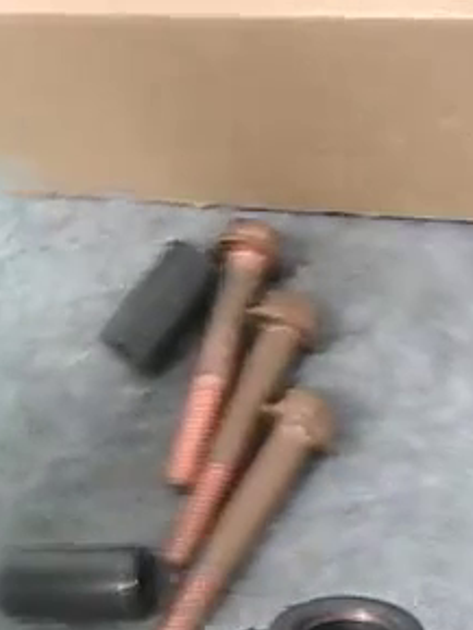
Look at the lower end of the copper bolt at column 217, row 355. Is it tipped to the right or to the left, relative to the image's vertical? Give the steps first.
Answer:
Ends: lower column 179, row 486; upper column 257, row 220
Result: to the left
